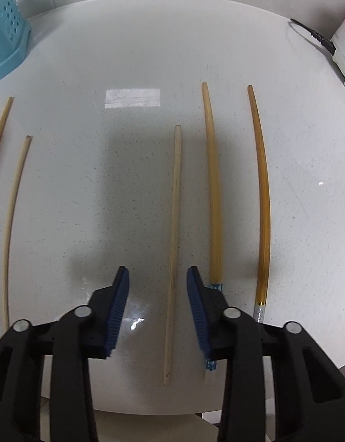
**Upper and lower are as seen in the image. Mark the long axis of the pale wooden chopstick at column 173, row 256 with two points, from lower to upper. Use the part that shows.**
column 165, row 385 and column 177, row 125

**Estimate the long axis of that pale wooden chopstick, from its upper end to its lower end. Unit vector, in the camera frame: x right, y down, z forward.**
x=-0.04, y=0.99, z=-0.15

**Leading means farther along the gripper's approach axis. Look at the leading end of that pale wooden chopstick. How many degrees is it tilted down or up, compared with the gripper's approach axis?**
up by 67 degrees

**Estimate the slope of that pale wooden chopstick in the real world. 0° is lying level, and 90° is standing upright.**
0 degrees

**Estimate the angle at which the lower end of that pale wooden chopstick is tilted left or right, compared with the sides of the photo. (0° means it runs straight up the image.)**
left by 3 degrees

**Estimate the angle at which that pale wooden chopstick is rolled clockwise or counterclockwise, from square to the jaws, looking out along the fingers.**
clockwise by 3 degrees

